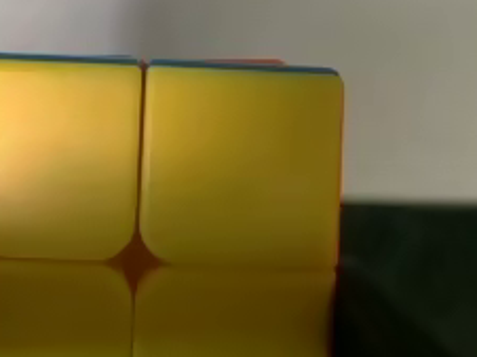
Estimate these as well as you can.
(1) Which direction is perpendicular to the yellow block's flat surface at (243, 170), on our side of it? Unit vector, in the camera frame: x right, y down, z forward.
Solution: [0.19, 0.07, -0.98]
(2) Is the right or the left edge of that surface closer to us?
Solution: Left.
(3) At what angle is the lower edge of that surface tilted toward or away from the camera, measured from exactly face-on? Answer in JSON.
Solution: {"direction": "away", "degrees": 3}
